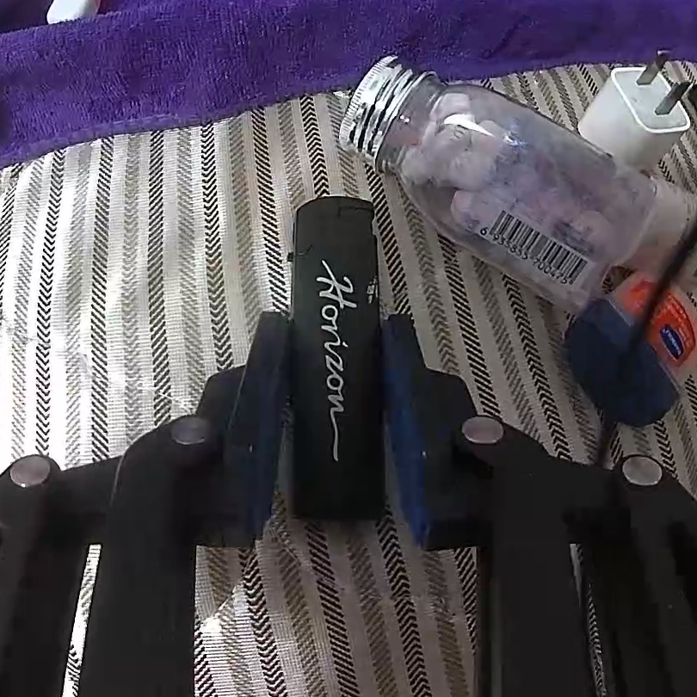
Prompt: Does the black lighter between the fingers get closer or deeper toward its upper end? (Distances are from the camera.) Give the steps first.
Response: Ends: upper column 335, row 197; lower column 336, row 519
Axis, lower to upper (right, down, forward): [-0.01, -0.98, 0.21]
Result: Deeper.

